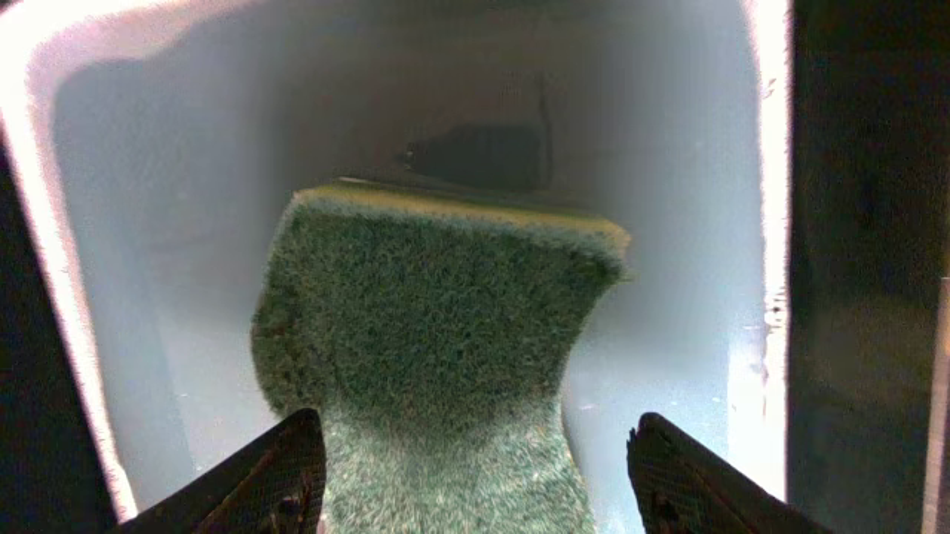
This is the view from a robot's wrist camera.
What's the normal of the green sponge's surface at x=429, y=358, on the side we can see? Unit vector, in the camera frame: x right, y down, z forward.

x=-0.01, y=0.26, z=-0.96

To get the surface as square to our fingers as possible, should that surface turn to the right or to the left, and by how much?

0 degrees

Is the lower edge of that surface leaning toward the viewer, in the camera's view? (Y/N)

N

